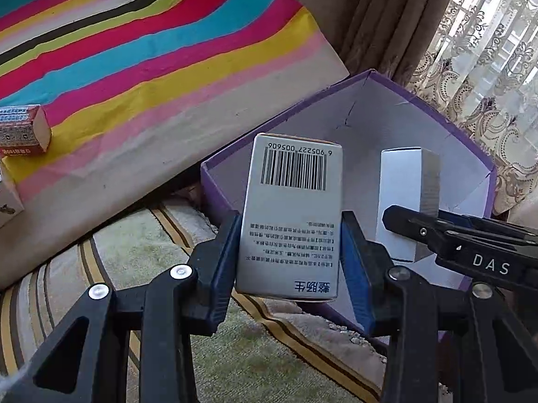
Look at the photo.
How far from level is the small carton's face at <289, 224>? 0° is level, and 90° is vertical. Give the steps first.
Normal (right, down, forward): (0.01, -0.24, -0.97)
Up: (0.17, -0.51, -0.84)
Result: 20 deg
